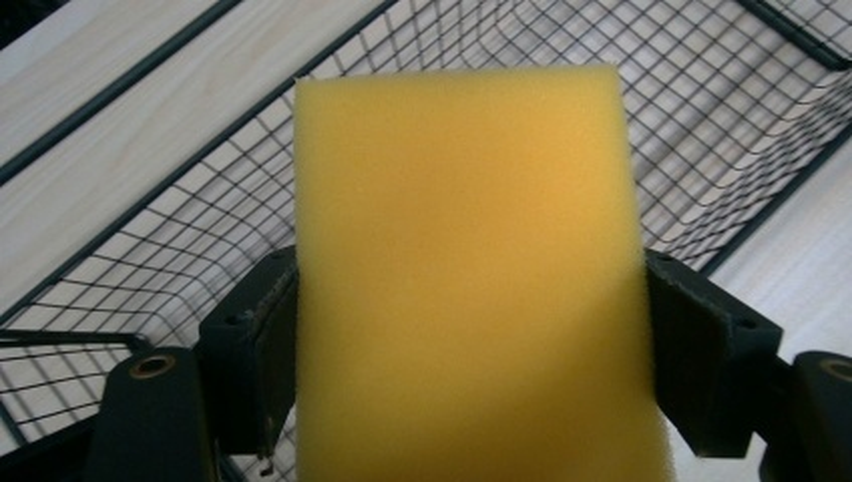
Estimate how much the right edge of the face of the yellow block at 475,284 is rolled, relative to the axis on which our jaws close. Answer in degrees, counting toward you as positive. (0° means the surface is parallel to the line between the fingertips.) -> 0
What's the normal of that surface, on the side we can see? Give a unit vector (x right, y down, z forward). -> (0.00, -0.12, -0.99)
